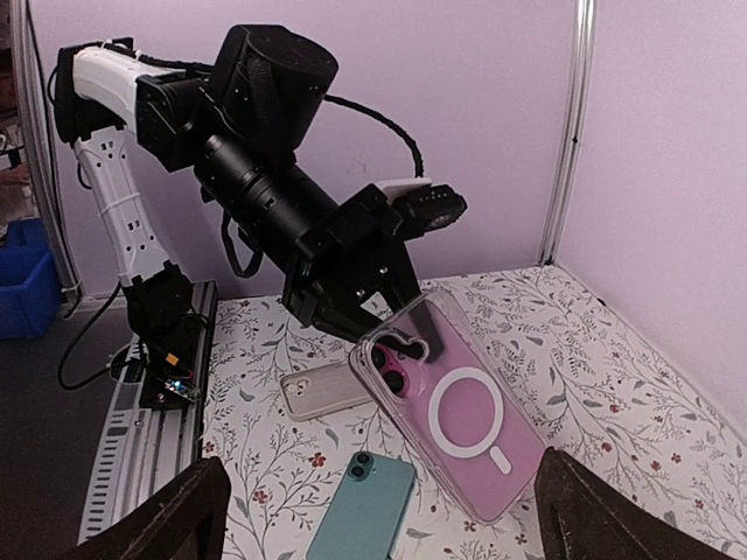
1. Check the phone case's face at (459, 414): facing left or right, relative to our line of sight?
Right
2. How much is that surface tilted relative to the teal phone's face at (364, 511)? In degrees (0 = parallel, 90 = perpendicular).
44 degrees
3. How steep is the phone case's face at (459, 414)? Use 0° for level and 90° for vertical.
44 degrees
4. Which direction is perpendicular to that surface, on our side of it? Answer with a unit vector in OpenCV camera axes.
(0.34, -0.29, -0.89)
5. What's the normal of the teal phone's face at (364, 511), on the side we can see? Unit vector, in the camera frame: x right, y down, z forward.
(0.04, -0.85, -0.52)
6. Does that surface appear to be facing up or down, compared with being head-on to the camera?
Up
